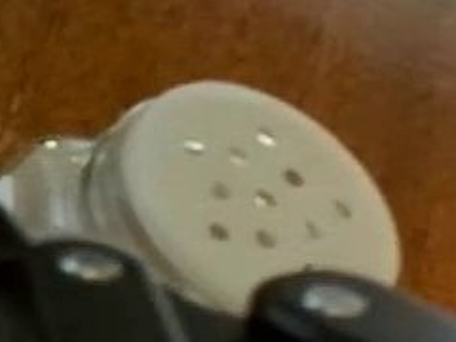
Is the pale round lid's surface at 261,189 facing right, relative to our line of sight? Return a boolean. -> true
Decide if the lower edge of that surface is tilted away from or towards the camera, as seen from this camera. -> towards the camera
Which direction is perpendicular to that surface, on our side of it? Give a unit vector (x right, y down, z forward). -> (0.57, -0.48, -0.67)
